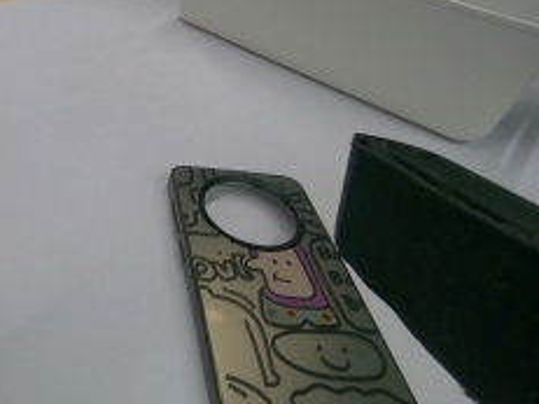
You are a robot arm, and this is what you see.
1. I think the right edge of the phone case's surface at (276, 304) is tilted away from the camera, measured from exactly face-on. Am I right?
yes
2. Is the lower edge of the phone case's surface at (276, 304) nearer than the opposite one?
yes
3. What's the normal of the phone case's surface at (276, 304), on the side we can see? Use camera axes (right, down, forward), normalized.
x=0.32, y=-0.73, z=-0.60
